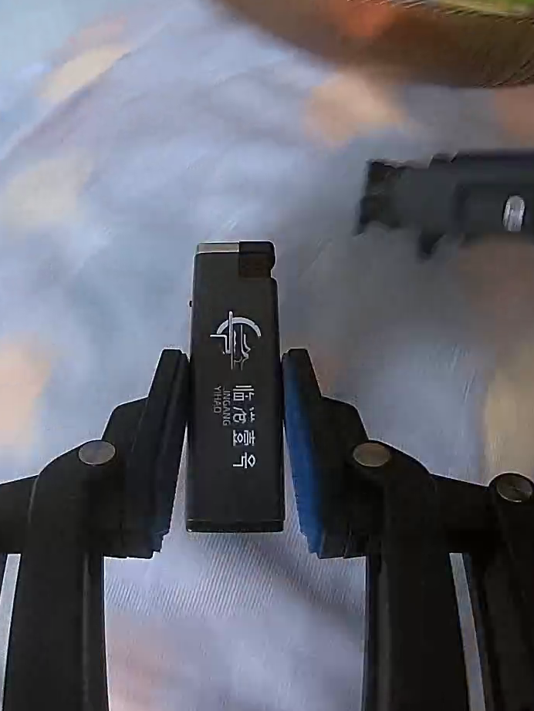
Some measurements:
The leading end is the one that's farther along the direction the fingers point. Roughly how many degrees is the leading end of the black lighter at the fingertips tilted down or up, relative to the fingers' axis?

36 degrees up

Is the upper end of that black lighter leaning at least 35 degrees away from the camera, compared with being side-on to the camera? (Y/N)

N

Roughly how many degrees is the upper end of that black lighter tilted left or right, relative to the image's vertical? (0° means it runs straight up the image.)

0 degrees

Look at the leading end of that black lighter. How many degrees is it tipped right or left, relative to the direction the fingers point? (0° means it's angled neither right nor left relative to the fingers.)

1 degree right

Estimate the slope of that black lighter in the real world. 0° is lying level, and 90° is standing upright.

5 degrees

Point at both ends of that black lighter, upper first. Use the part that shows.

(235, 241) and (236, 534)

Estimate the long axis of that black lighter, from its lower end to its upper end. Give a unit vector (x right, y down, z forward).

(-0.04, -0.91, 0.42)

